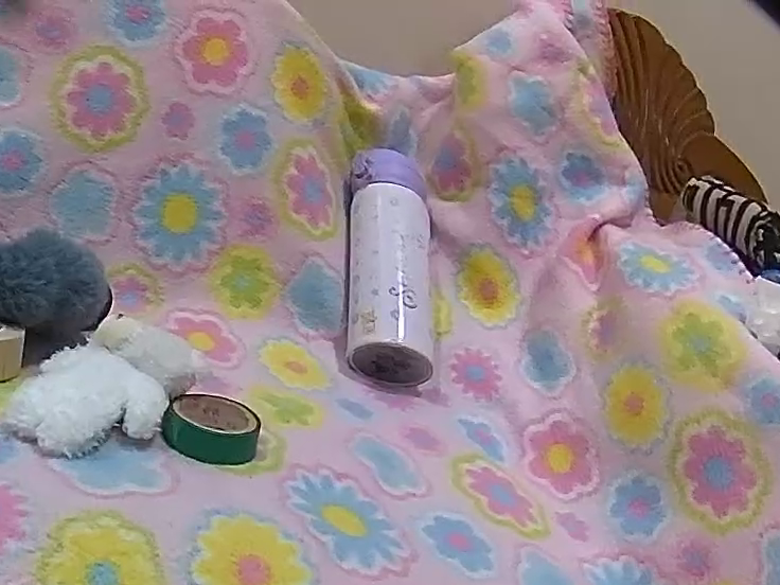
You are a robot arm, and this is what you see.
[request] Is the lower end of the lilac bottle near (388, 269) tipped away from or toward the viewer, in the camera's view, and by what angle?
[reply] toward the viewer by 35°
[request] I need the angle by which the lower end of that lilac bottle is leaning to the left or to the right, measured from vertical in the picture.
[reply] to the right by 1°
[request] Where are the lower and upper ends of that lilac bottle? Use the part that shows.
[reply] (387, 390) and (382, 148)
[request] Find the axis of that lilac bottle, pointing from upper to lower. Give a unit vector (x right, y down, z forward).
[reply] (-0.04, 0.84, -0.53)
